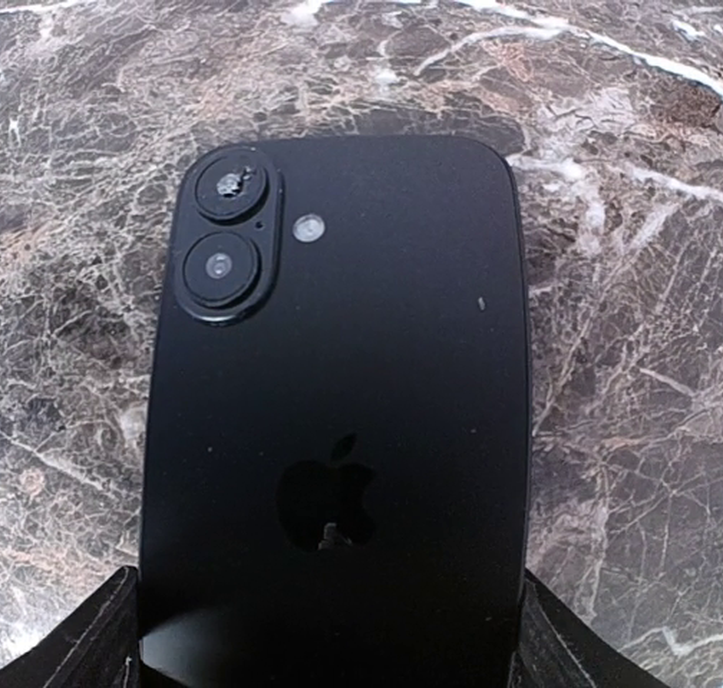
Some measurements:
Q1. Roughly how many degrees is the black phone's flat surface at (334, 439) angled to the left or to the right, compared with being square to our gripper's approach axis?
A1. 9° to the left.

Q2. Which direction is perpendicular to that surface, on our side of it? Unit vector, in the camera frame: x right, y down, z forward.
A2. x=-0.04, y=-0.16, z=-0.99

